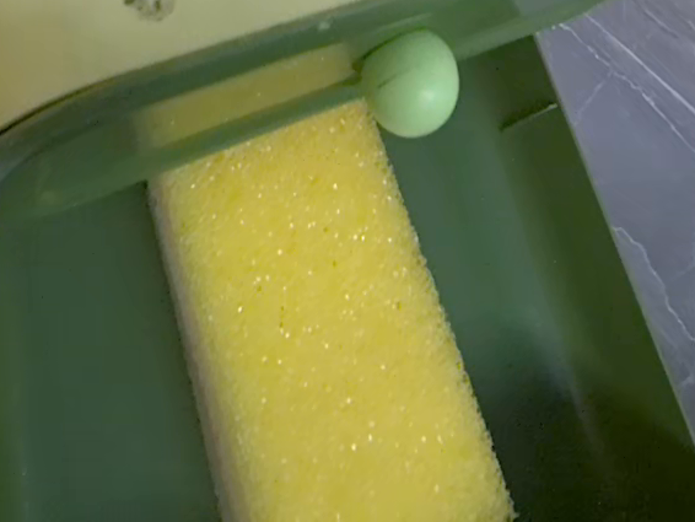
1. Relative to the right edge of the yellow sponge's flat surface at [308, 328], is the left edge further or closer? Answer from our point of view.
closer
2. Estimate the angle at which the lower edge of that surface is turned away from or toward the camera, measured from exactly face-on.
0 deg
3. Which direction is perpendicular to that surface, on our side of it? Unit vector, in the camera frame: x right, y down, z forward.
x=0.27, y=-0.06, z=-0.96
